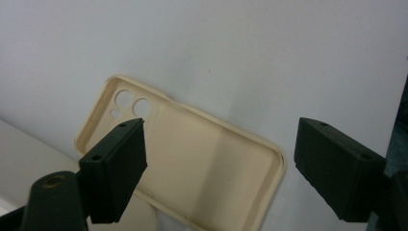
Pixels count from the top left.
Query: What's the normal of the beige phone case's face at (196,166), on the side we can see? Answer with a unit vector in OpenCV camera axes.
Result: x=-0.18, y=-0.20, z=-0.96
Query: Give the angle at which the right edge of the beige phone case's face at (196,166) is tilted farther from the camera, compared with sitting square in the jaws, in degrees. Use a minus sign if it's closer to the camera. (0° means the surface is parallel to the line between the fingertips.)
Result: -11
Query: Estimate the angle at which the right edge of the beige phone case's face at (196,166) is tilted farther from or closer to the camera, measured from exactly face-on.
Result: 12° closer to the camera
